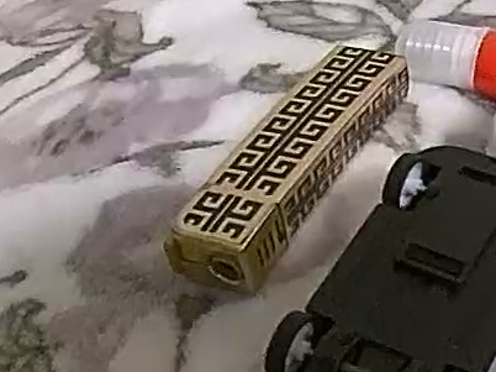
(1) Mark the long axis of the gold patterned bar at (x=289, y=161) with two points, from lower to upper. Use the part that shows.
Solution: (x=201, y=286) and (x=386, y=44)
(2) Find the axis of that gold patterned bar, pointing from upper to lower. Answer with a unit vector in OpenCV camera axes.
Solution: (-0.46, 0.67, -0.58)
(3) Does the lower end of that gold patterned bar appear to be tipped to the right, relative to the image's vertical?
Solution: No.
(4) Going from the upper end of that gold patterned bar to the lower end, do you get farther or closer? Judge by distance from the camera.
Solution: Closer.
